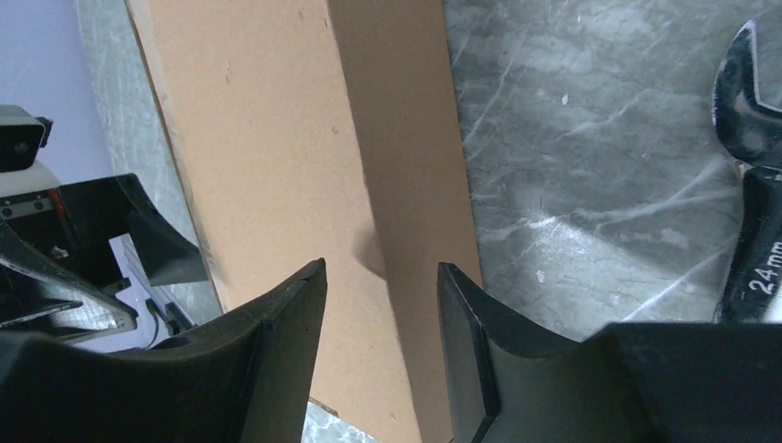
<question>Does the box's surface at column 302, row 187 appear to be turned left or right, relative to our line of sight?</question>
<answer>left</answer>
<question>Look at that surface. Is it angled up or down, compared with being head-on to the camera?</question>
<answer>down</answer>
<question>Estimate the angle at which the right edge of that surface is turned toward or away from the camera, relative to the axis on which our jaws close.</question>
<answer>41 deg toward</answer>
